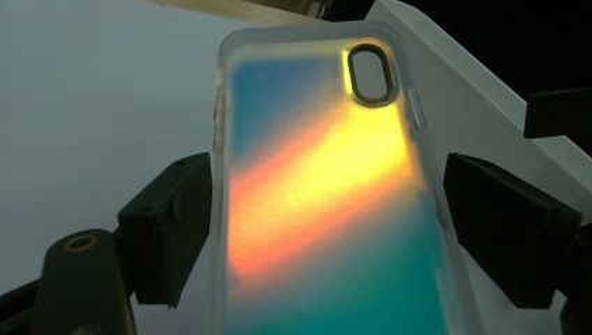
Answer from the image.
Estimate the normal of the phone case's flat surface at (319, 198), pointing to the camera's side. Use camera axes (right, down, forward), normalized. (-0.03, -0.45, -0.89)
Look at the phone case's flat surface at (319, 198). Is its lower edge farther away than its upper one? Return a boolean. False
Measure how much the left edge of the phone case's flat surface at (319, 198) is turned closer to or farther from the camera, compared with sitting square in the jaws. Farther from the camera by 1 degree
